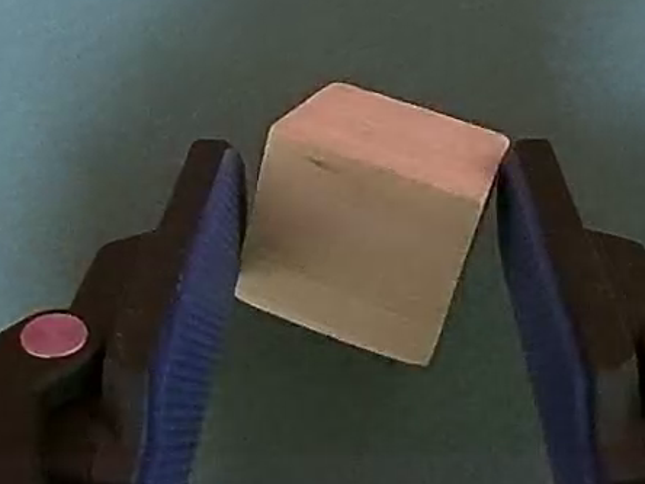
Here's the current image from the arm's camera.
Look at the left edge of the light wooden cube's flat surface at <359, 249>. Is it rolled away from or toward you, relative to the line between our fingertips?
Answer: Away from me.
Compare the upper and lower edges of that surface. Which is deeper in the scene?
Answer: The lower edge.
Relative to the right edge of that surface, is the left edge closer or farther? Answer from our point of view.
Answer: Farther.
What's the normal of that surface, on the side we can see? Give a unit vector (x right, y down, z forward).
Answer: [-0.39, 0.48, -0.78]
